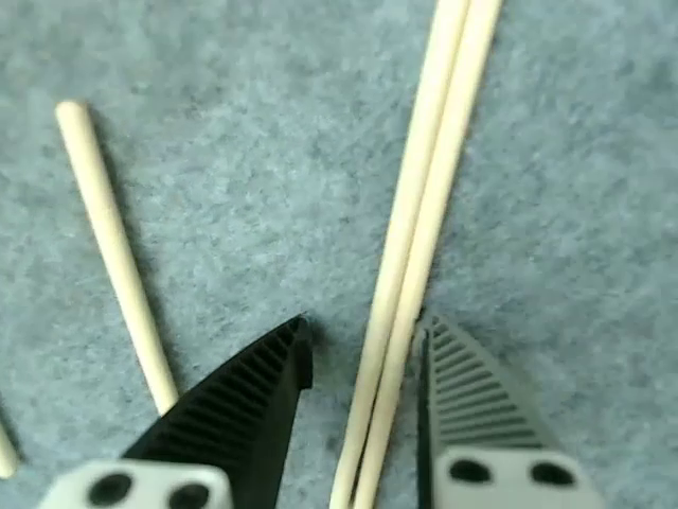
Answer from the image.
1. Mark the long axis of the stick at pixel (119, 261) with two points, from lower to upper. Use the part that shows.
(168, 411) and (66, 101)
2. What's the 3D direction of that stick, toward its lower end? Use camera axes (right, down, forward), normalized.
x=0.10, y=0.90, z=0.43
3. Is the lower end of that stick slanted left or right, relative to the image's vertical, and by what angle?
Right by 18 degrees
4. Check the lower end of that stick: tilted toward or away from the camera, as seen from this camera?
Away
